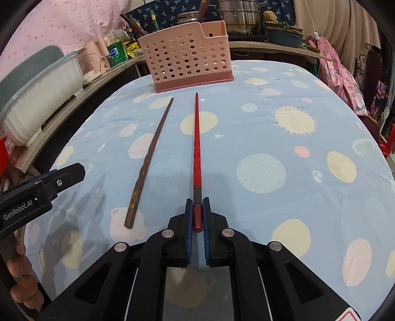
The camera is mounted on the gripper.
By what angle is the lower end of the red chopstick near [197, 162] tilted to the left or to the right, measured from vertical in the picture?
0°
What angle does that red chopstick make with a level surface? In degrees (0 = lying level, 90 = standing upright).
1°
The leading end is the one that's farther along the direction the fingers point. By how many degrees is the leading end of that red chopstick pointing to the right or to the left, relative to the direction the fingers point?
1° left
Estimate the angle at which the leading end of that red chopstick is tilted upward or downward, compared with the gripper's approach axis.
35° up
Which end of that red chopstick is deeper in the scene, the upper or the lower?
upper
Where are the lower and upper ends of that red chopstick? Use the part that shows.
[197, 232] and [196, 92]
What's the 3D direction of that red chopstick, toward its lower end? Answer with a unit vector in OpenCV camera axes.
(0.01, 0.74, -0.68)
